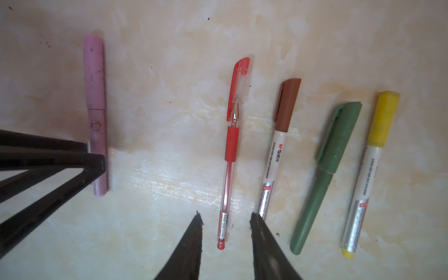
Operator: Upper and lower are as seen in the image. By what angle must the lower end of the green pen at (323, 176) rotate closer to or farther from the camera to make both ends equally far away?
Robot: Turn it 15° closer to the camera
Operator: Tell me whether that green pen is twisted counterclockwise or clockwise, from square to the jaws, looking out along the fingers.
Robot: CW
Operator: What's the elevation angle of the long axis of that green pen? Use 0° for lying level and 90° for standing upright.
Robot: 1°
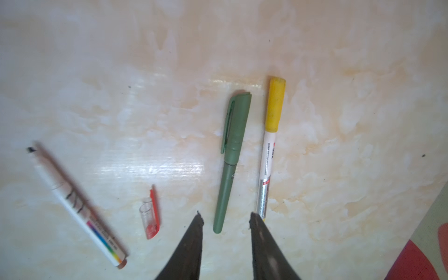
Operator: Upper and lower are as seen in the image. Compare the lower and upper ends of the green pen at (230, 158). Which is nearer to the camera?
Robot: Upper
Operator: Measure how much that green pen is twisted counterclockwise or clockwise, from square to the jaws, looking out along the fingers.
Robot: 8° CW
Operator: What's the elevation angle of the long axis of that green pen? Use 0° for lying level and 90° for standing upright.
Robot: 0°
